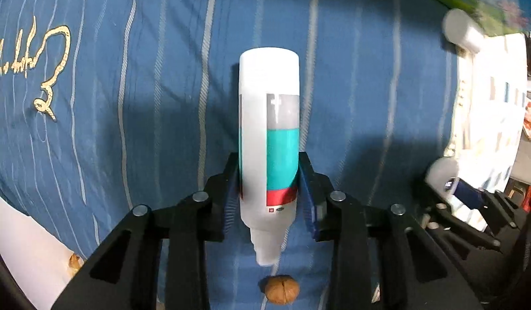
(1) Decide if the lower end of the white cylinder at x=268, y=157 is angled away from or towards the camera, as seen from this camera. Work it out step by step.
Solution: Ends: lower x=267, y=265; upper x=269, y=47
Axis, upper to lower (right, down, forward): (-0.01, 0.96, 0.29)
Result: away from the camera
